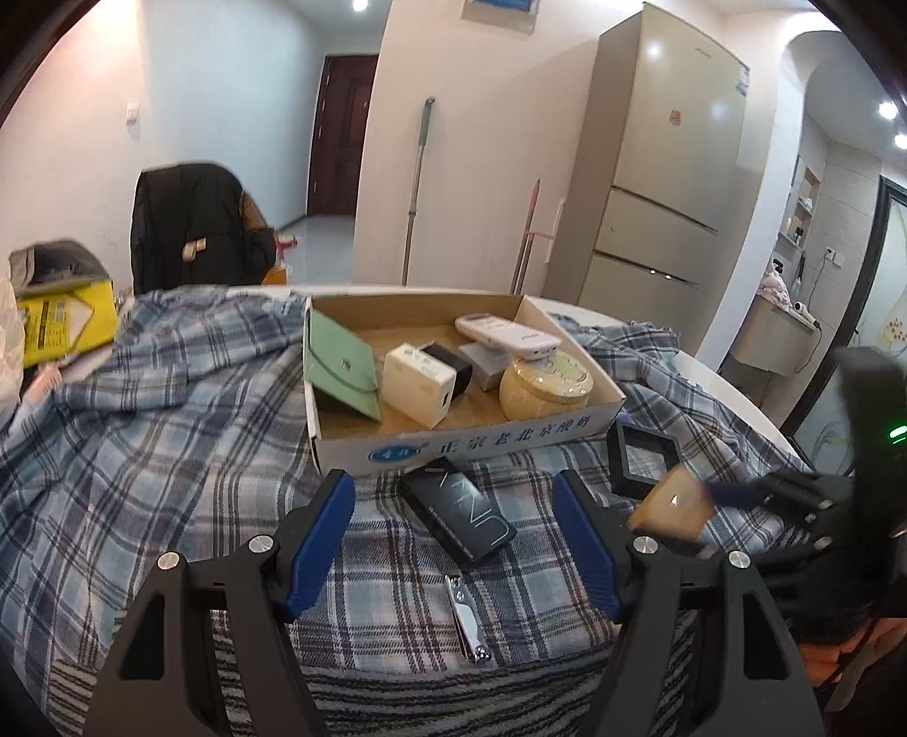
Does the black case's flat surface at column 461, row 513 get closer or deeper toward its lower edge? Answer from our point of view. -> closer
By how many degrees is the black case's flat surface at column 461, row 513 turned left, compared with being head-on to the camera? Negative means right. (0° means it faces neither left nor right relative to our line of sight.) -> -12
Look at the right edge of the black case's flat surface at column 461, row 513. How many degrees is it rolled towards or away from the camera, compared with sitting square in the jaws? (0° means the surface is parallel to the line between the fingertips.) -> 8° away
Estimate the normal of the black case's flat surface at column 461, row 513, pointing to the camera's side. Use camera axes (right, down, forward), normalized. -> (0.16, -0.81, -0.56)
